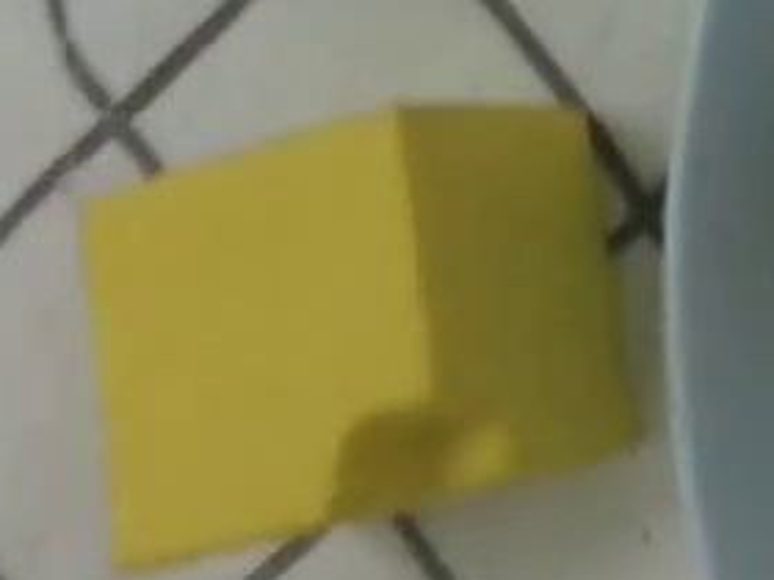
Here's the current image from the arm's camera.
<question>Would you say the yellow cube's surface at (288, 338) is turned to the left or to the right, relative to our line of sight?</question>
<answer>left</answer>
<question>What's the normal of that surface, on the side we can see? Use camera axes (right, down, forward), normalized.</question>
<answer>[-0.54, -0.03, -0.84]</answer>
